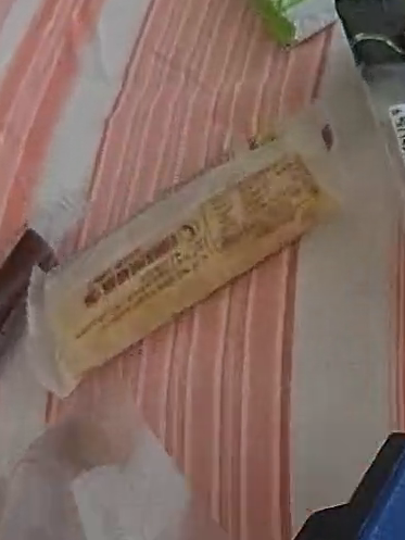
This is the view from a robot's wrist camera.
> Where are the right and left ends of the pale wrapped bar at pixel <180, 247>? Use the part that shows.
<341, 150> and <30, 355>
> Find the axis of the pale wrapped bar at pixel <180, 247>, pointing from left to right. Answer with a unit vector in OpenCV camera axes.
x=0.84, y=-0.51, z=-0.20
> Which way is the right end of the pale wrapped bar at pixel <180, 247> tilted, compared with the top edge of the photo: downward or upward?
Up.
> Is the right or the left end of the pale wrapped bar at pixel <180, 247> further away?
Left.
